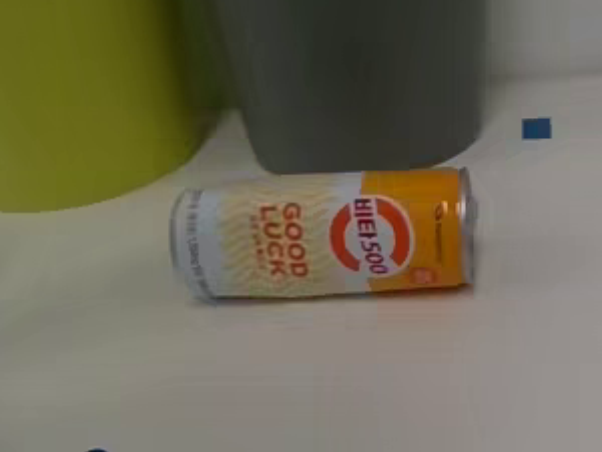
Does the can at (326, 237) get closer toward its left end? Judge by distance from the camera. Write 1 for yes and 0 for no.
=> 0
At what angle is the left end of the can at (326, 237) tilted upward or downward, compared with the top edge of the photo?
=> 3 degrees downward
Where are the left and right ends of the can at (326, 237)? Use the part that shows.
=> (171, 244) and (475, 230)
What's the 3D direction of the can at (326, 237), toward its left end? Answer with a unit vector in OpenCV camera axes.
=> x=-0.96, y=0.05, z=0.29
